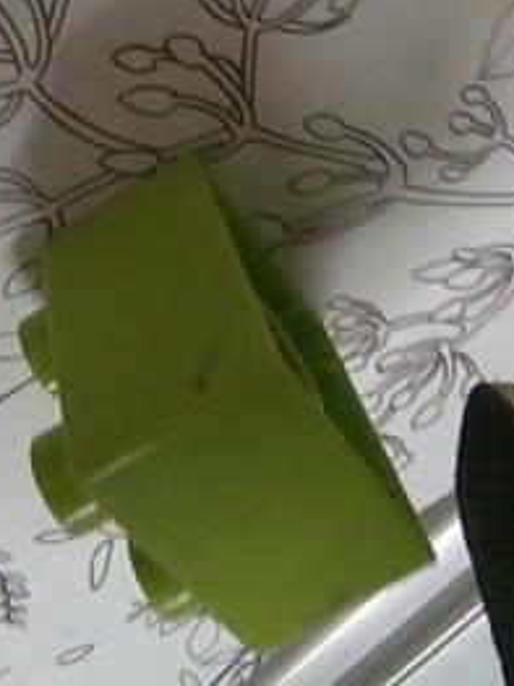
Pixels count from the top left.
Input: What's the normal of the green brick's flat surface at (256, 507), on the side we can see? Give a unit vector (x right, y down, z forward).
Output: (0.25, 0.65, -0.72)
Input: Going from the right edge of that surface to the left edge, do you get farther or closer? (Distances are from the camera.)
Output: closer
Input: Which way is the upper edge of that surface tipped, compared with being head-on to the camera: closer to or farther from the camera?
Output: closer
